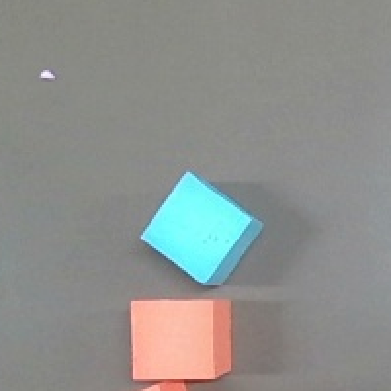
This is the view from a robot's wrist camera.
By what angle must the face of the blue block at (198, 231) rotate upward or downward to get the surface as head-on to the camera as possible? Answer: Turn it 4° downward.
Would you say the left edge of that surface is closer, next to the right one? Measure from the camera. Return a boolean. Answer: False
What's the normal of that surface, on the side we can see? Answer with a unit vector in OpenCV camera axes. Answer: (-0.26, -0.11, -0.96)
